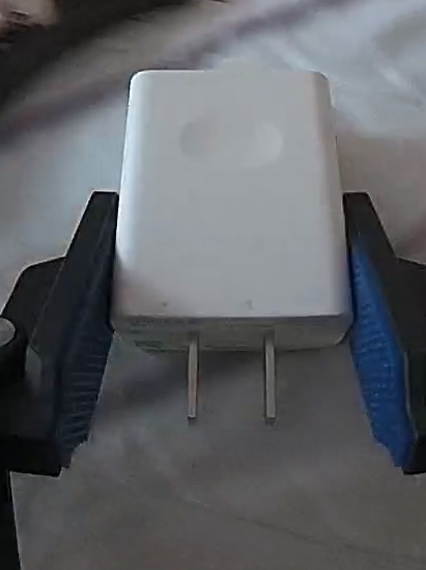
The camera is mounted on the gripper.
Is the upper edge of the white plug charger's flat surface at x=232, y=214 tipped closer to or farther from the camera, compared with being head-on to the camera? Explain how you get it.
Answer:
Normal (right, down, forward): [-0.01, -0.31, -0.95]
Result: farther
